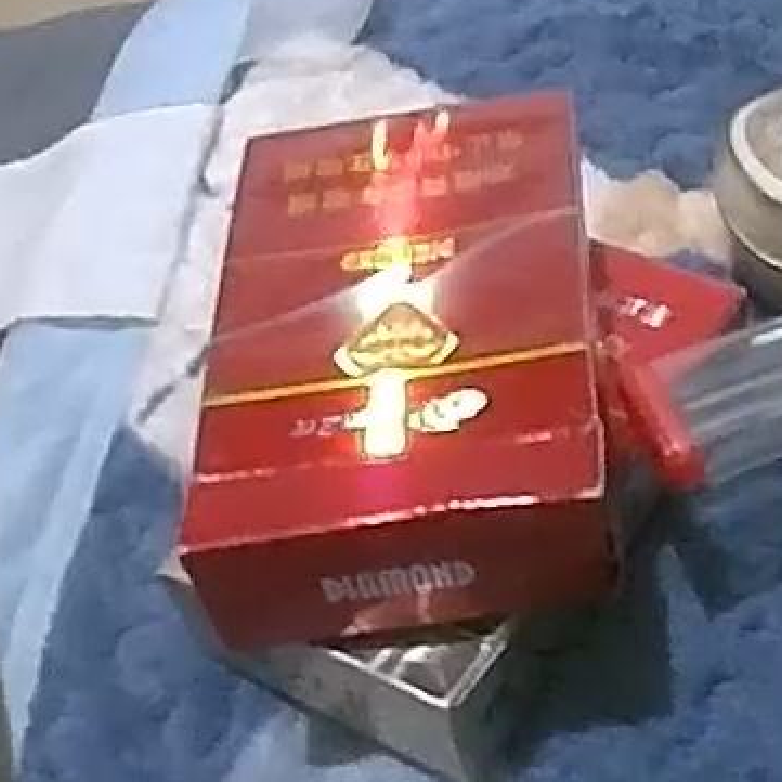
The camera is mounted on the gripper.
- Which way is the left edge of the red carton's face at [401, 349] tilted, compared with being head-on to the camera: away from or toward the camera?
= away
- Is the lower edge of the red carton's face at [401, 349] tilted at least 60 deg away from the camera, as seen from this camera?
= no
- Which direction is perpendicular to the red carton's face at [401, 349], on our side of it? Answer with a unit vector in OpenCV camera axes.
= (-0.22, -0.64, -0.74)
